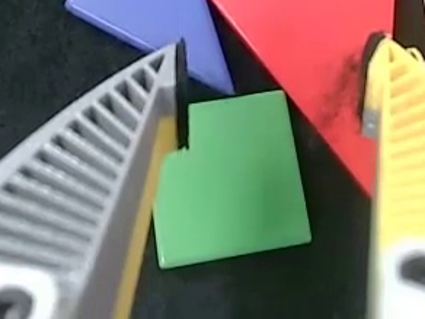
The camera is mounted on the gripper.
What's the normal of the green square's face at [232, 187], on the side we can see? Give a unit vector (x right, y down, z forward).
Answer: x=0.01, y=0.03, z=-1.00
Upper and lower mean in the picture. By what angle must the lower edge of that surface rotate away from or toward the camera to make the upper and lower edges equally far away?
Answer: Turn it toward the camera by 4°
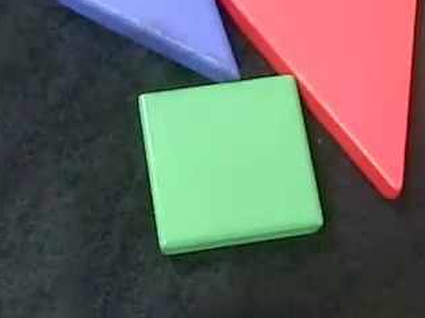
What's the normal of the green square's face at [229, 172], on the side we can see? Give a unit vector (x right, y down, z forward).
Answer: x=0.03, y=-0.26, z=-0.97
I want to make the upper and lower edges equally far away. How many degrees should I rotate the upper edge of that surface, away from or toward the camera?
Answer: Turn it toward the camera by 14°
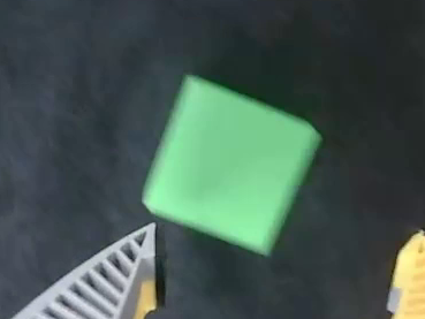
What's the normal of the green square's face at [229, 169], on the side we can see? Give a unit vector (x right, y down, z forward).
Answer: x=0.04, y=0.30, z=-0.95
